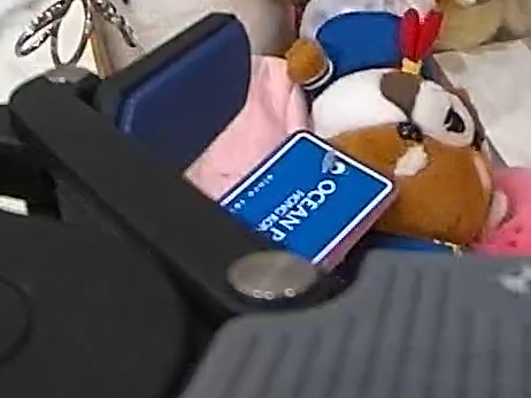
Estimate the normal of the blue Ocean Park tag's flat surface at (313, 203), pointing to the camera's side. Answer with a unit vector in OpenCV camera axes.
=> [-0.09, -0.63, -0.77]
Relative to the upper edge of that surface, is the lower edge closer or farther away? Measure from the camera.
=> closer
